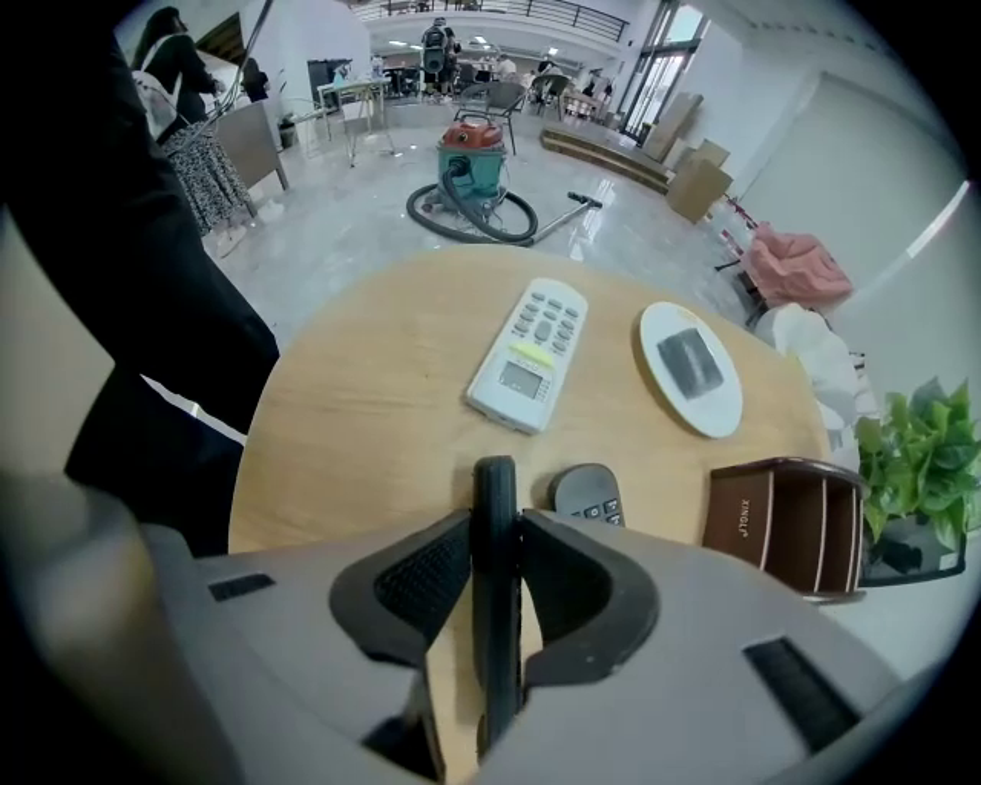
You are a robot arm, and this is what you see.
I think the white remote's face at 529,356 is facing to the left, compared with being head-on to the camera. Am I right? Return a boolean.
false

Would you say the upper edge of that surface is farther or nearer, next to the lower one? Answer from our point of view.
farther

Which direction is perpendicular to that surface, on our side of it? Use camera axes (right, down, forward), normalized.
(0.11, -0.36, -0.92)

